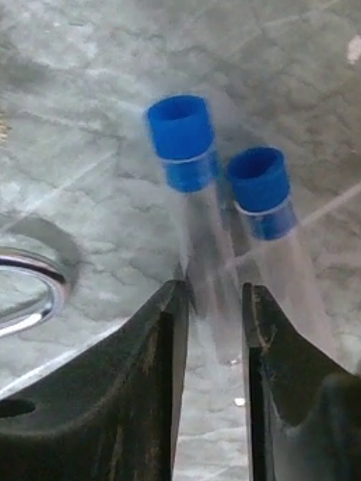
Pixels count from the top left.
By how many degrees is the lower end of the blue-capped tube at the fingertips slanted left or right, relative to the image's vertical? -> Right by 11 degrees
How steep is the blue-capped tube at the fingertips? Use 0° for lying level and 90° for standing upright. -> 3 degrees
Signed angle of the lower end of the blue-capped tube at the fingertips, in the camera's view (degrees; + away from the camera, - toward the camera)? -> 41
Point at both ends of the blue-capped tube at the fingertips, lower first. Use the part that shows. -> (228, 364) and (175, 95)
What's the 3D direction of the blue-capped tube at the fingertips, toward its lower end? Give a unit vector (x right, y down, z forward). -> [0.17, 0.75, 0.64]
